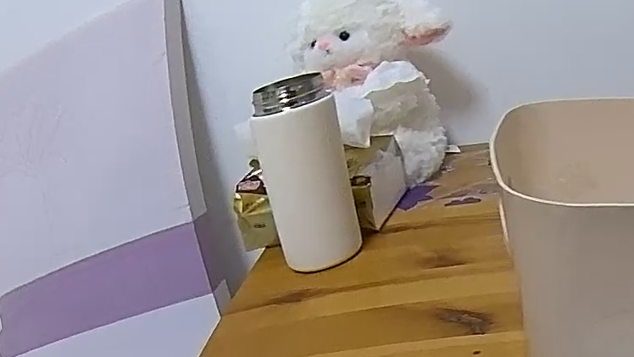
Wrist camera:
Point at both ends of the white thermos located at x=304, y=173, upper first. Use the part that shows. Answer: x=286, y=77 and x=325, y=269
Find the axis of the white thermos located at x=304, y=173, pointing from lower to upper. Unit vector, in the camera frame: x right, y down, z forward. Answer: (-0.22, -0.93, -0.28)
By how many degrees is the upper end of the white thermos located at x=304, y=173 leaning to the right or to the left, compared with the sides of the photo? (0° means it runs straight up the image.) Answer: Left by 11°.
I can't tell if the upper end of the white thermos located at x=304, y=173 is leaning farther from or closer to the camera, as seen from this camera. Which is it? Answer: Closer.
